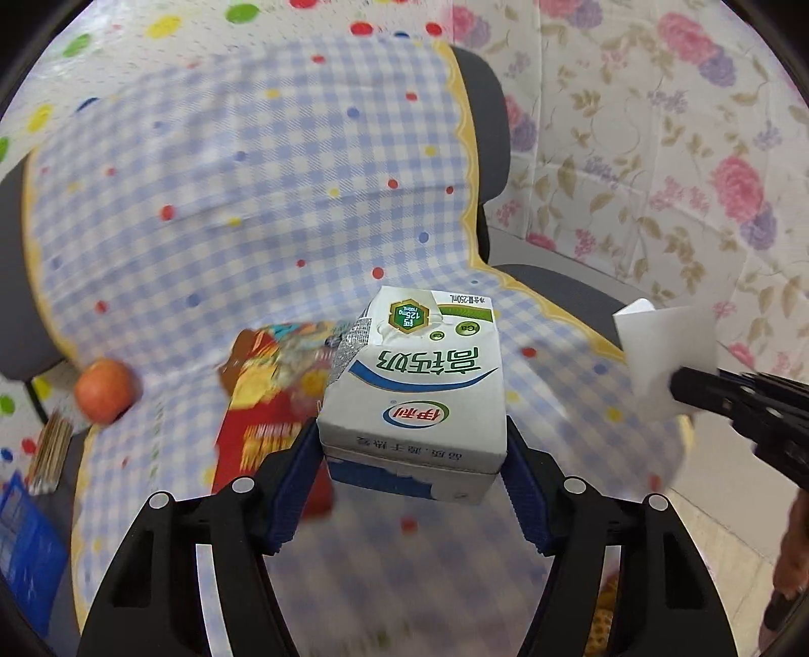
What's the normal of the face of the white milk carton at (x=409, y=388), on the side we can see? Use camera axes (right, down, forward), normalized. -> (0.03, -0.88, -0.47)
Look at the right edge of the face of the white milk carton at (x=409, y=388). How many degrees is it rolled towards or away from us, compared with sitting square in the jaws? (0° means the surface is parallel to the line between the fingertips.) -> 1° away
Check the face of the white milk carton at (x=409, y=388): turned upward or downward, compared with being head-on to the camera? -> Up
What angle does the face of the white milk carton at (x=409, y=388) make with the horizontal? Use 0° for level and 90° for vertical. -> 12°
